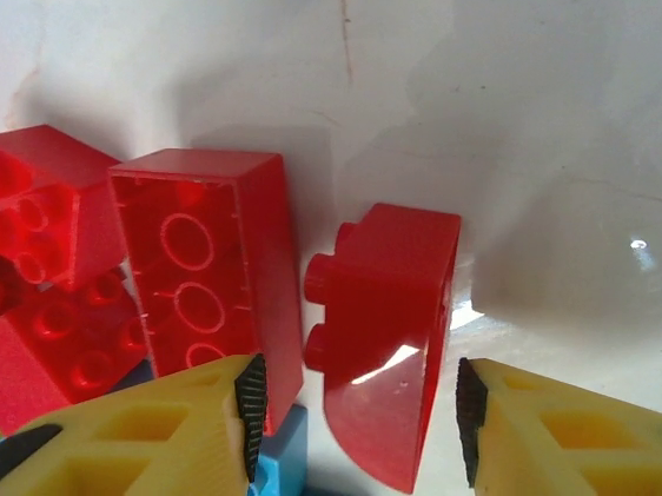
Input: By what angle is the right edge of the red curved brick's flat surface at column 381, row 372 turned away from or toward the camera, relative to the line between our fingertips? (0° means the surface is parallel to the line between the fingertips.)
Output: toward the camera by 21 degrees
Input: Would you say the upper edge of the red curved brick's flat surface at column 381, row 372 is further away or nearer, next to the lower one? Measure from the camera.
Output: nearer
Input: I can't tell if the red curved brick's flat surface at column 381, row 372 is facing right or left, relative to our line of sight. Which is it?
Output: left
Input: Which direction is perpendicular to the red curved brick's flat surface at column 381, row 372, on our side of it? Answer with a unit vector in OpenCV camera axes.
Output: x=-0.41, y=0.43, z=-0.81
